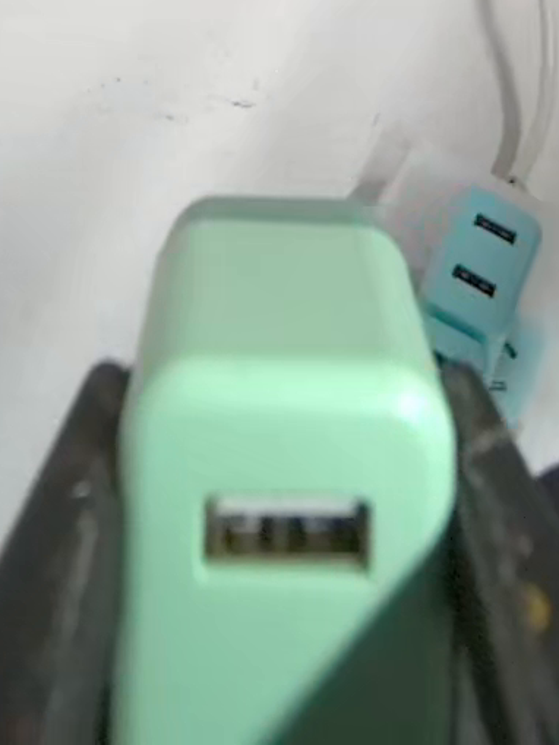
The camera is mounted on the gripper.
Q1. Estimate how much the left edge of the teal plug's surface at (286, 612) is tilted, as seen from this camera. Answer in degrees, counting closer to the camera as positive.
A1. 4

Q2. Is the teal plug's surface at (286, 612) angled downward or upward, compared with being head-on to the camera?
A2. Downward.

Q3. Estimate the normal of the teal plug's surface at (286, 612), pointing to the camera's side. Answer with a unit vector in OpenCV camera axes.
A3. x=0.05, y=0.44, z=-0.90

